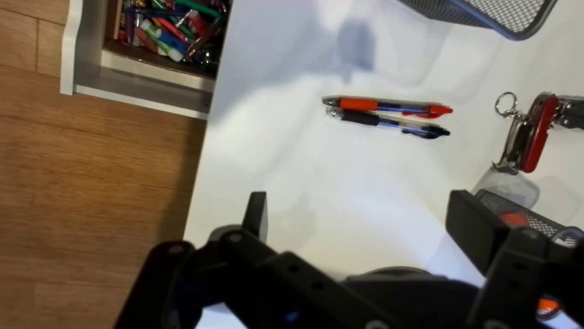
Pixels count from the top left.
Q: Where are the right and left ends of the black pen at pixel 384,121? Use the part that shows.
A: 449,134 and 325,110
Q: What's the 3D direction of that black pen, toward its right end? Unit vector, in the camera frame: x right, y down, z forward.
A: x=0.94, y=0.13, z=0.30
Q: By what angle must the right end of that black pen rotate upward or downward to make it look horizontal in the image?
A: turn it upward by 11°
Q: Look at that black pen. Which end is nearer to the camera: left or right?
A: the left end
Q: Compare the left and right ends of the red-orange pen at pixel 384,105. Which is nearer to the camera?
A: the left end
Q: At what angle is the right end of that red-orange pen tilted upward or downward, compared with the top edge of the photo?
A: downward by 5°
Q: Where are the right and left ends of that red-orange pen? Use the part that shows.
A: 452,111 and 322,100
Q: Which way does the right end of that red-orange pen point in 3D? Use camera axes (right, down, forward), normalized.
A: x=0.96, y=0.03, z=0.27
